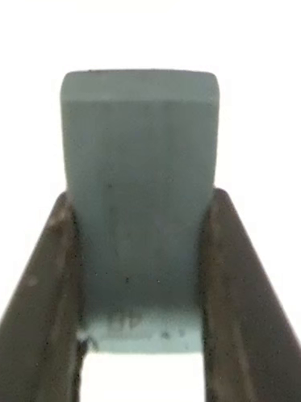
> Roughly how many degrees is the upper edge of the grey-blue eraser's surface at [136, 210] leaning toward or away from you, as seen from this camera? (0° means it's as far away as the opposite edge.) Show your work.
Normal (right, down, forward): (0.07, 0.57, -0.82)
Result: 35° toward me
